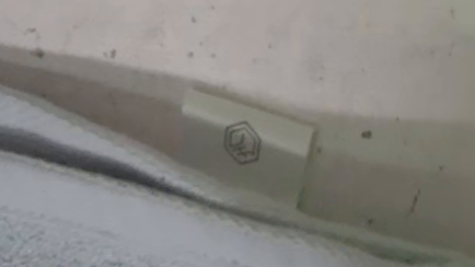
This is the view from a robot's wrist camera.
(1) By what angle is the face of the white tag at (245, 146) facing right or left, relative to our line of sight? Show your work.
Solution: Normal (right, down, forward): x=-0.40, y=0.10, z=-0.91
Result: Left by 23°
